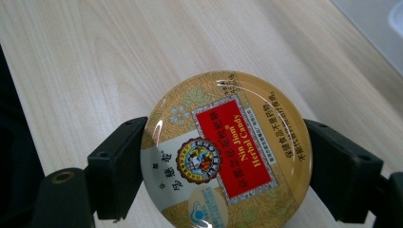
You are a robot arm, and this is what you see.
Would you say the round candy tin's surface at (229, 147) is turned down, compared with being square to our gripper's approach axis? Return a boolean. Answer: False
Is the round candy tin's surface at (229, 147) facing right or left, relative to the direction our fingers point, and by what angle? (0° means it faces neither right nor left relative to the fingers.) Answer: 3° left.
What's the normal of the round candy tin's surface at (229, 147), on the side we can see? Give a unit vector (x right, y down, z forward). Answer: x=-0.03, y=-0.23, z=-0.97
